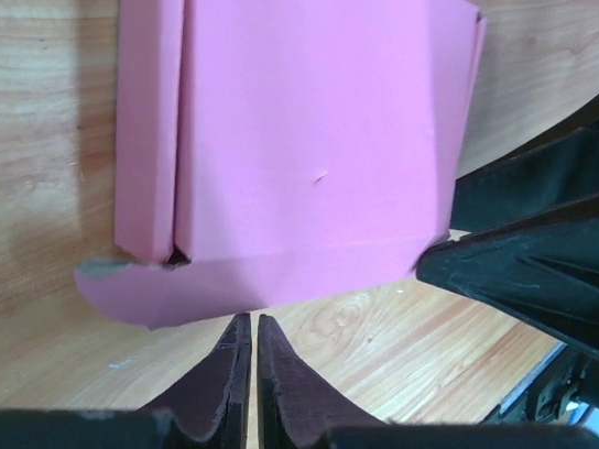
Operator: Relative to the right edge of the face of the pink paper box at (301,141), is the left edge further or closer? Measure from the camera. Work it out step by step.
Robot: Normal (right, down, forward): [0.66, 0.17, -0.73]
Result: Closer
